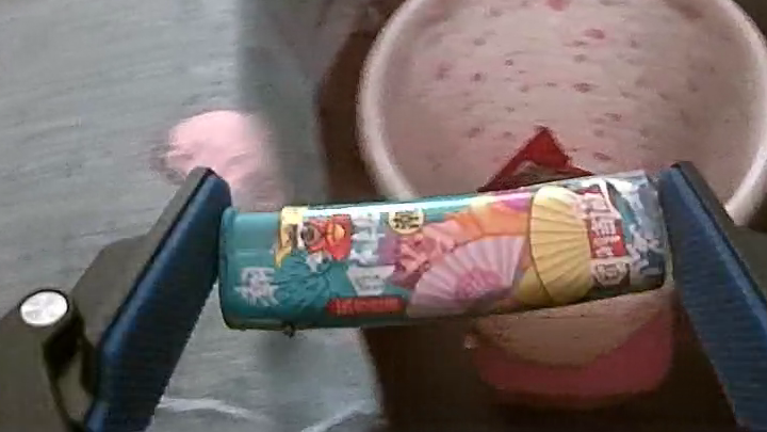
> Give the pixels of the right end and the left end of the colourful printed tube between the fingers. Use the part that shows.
(662, 224) and (218, 276)
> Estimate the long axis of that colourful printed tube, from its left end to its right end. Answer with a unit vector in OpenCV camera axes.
[0.99, -0.10, -0.02]
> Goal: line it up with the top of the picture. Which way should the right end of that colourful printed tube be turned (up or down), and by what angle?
Turn it 7 degrees down.
